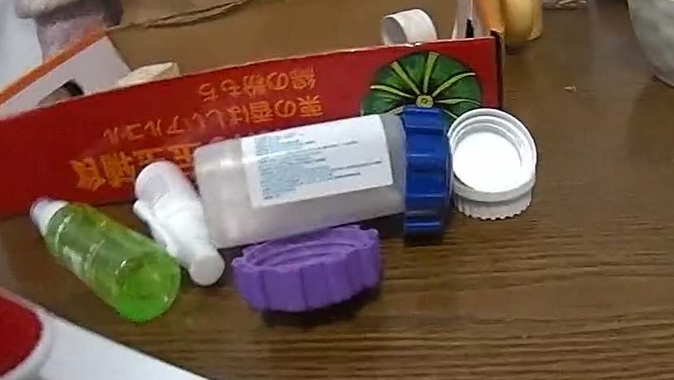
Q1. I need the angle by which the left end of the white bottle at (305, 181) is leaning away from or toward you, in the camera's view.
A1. toward me by 1°

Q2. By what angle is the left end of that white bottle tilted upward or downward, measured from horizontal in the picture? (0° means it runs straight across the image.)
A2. downward by 10°

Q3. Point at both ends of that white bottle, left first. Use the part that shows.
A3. (200, 201) and (411, 163)

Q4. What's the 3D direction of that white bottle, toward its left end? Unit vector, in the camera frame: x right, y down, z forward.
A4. x=-0.98, y=0.17, z=-0.06

